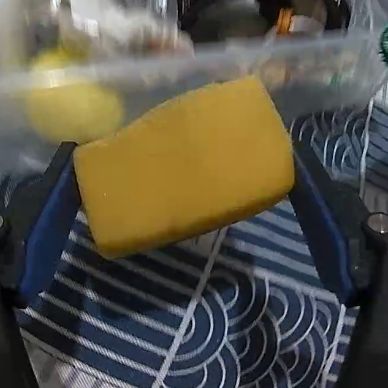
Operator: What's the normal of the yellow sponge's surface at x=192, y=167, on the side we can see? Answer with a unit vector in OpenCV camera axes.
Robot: [0.14, -0.24, -0.96]
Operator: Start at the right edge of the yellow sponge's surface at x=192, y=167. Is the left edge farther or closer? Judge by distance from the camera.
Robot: Closer
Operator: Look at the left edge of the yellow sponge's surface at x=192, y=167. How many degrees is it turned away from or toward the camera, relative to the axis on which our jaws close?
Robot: 6° toward
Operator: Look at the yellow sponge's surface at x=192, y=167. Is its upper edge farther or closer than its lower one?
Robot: Farther
